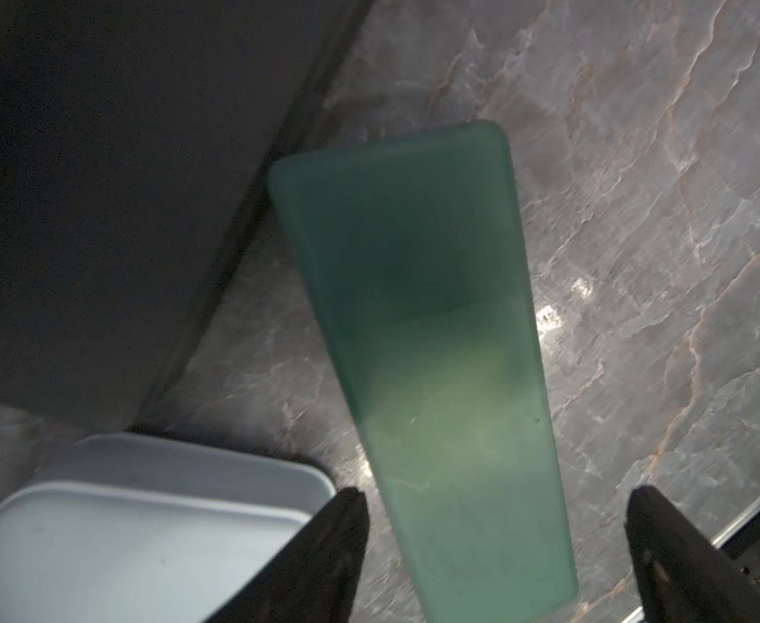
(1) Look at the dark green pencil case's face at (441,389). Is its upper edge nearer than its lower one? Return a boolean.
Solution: True
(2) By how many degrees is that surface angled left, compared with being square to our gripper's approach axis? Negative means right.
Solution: -13
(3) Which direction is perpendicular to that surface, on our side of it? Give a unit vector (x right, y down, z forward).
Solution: (-0.07, 0.26, -0.96)
